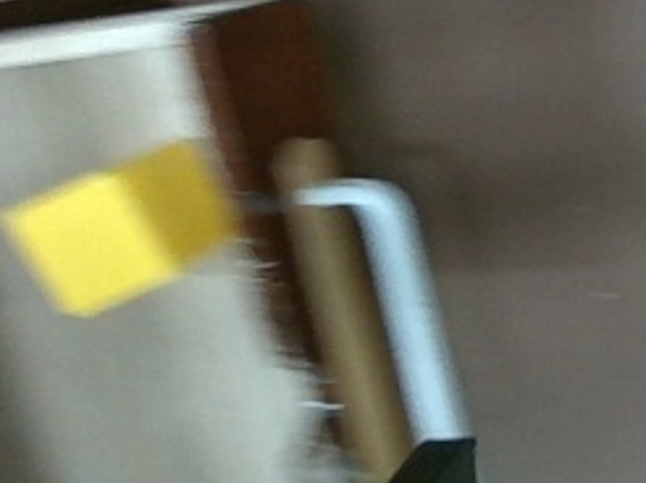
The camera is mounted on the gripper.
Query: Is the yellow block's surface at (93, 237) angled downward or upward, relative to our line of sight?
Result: Down.
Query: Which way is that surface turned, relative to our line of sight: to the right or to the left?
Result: Left.
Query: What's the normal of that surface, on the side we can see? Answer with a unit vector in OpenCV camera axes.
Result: x=-0.44, y=0.38, z=-0.82
